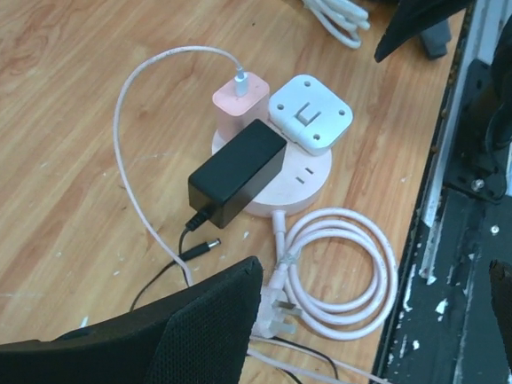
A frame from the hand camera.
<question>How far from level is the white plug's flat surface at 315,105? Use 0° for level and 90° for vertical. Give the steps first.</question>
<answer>Normal (right, down, forward): [0.02, -0.36, -0.93]
Up: [0.05, -0.42, -0.91]
Result: 4 degrees</answer>
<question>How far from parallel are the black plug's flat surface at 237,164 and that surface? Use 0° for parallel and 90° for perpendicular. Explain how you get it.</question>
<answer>Normal (right, down, forward): [0.07, -0.41, -0.91]
Other normal: [0.02, -0.36, -0.93]
Result: 4 degrees</answer>
